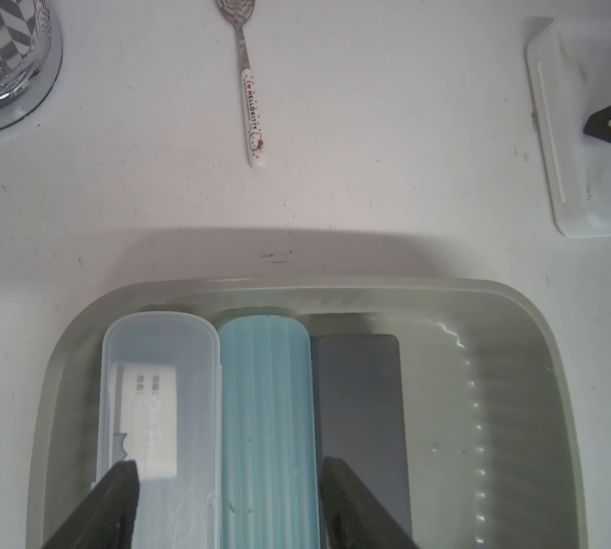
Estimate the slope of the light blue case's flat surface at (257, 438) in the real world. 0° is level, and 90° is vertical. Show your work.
Normal (right, down, forward): [0.62, -0.15, -0.77]
Up: [0.45, -0.15, -0.88]
Result: 12°

